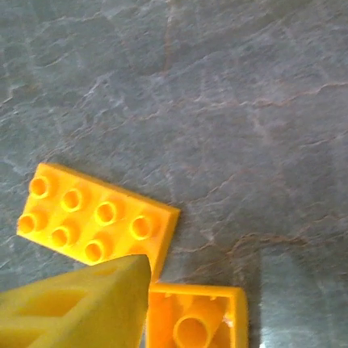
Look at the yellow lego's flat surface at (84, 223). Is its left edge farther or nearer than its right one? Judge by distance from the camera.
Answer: farther
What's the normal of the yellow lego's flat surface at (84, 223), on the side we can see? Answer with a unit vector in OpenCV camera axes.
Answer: [-0.44, -0.02, -0.90]
